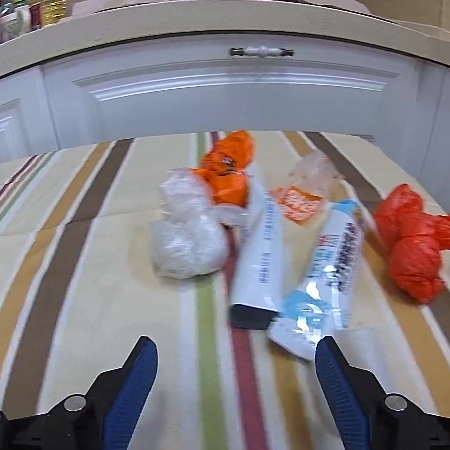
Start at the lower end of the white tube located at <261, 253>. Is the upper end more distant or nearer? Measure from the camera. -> more distant
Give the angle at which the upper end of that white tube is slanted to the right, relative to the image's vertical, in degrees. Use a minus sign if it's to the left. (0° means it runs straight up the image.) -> 3
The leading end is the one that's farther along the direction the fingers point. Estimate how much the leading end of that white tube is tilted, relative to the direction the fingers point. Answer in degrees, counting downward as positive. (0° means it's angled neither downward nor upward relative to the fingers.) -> -34
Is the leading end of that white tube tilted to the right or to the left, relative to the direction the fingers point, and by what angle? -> right by 7°
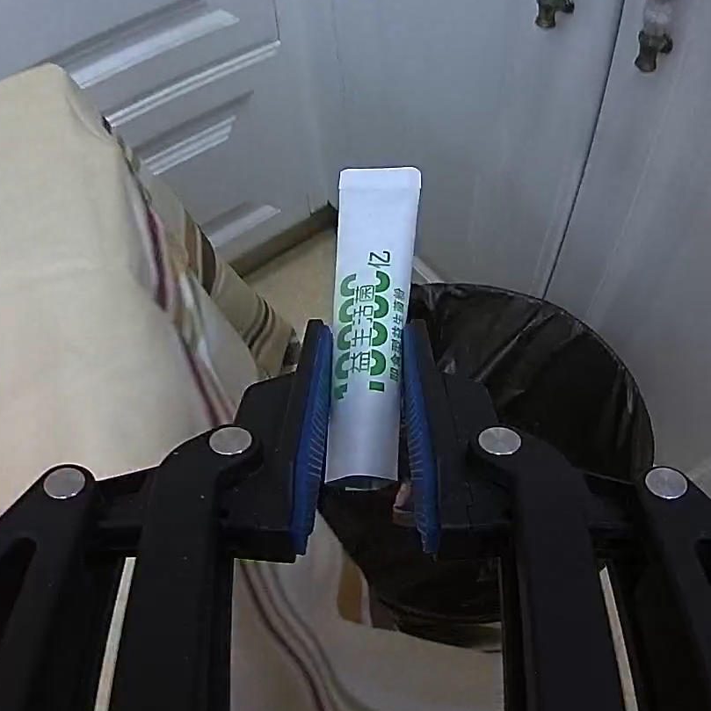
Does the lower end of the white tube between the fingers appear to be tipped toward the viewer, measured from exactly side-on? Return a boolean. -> true
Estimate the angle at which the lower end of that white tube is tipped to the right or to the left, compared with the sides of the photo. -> left by 5°
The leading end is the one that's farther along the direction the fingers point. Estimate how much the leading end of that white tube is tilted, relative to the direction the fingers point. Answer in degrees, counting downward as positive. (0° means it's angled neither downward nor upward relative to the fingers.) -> -41
